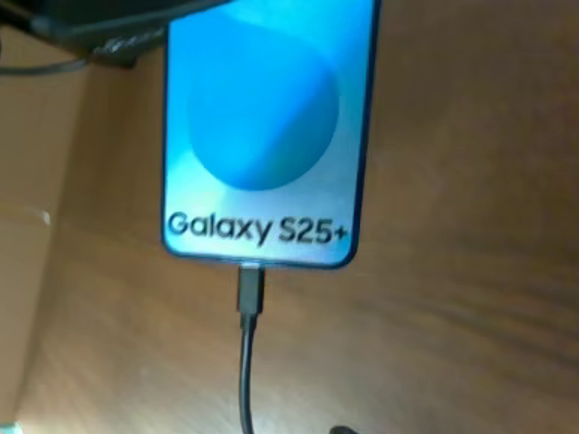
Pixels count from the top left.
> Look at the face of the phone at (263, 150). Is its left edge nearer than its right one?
No
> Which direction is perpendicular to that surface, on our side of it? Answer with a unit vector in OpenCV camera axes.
(-0.09, 0.05, -0.99)
